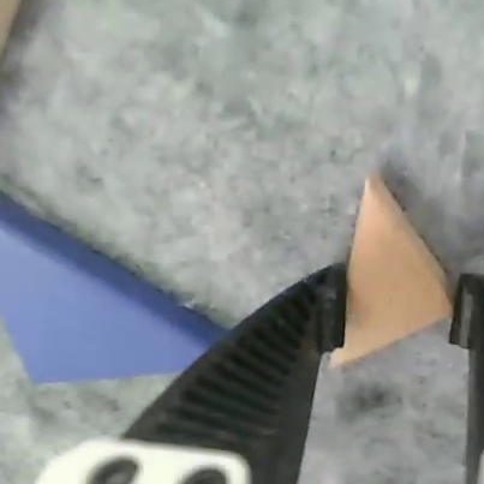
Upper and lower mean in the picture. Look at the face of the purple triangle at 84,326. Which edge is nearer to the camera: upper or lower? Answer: Upper
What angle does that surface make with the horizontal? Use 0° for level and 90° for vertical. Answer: 2°
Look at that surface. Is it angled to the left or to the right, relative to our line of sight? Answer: Left
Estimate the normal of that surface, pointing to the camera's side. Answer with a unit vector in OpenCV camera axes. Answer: x=-0.21, y=0.47, z=-0.86
